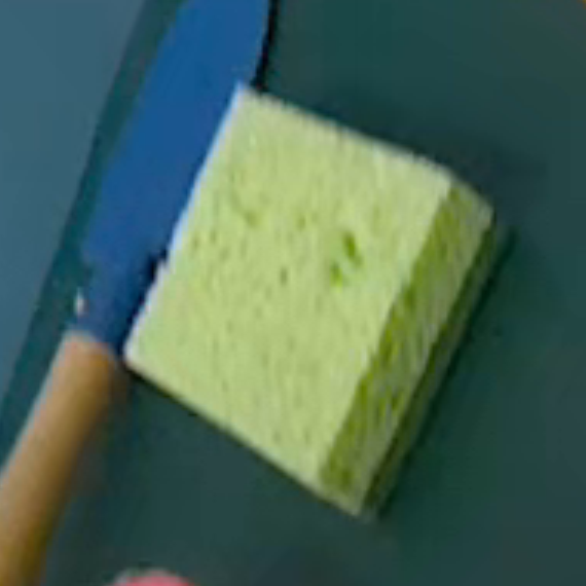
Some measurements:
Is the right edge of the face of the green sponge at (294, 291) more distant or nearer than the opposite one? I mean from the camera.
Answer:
Nearer.
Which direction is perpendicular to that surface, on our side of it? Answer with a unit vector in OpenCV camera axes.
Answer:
x=-0.79, y=-0.43, z=-0.44
